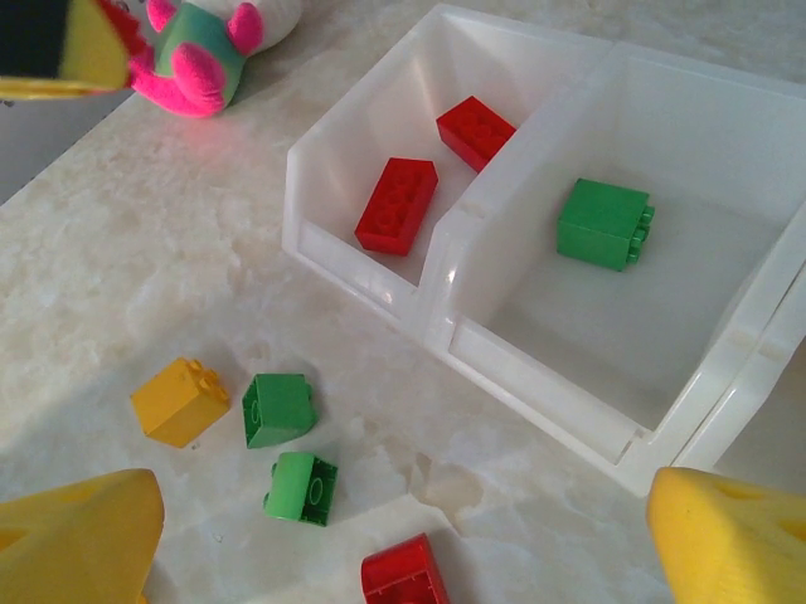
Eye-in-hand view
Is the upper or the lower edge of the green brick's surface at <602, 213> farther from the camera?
The upper edge
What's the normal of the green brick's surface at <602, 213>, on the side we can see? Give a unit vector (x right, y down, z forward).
(-0.27, -0.44, -0.86)
